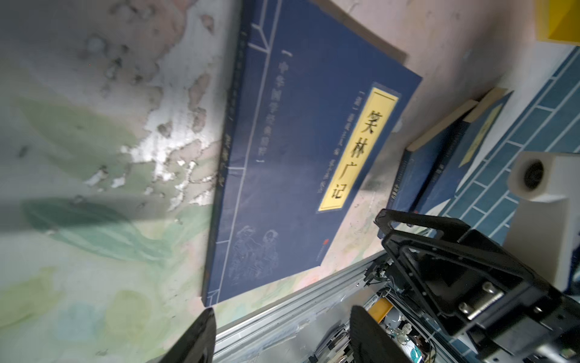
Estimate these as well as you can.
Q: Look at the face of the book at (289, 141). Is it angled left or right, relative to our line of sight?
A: right
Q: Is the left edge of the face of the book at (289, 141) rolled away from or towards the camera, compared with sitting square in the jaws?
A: towards the camera
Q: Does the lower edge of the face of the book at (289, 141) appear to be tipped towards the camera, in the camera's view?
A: no
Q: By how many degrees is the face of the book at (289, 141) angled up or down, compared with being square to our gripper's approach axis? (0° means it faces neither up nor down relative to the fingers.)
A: down by 16 degrees
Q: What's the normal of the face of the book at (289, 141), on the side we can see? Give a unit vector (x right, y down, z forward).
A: (0.54, 0.53, -0.65)
